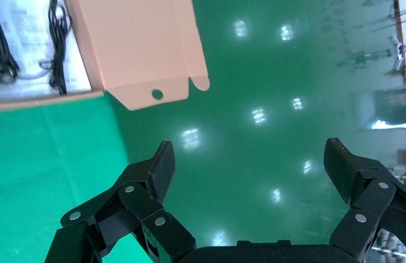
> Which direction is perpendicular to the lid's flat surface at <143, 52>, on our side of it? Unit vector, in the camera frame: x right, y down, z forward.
x=0.64, y=-0.03, z=-0.77
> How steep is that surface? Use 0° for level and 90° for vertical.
2°
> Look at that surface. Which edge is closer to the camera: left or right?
left
